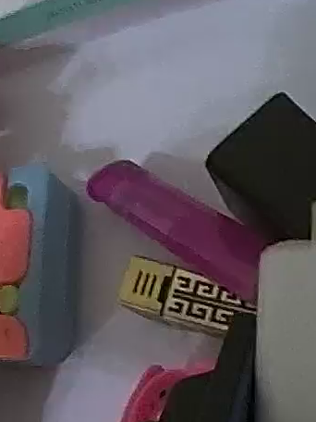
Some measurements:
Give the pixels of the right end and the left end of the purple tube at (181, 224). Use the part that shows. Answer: (267, 280) and (97, 166)
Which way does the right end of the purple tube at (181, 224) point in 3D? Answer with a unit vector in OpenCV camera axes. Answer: x=0.71, y=0.48, z=-0.51
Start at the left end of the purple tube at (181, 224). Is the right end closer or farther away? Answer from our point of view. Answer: Closer.
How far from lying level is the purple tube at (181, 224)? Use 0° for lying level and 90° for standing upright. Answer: 1°.
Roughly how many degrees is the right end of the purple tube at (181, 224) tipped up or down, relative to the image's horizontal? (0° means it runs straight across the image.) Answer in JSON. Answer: {"direction": "down", "degrees": 34}
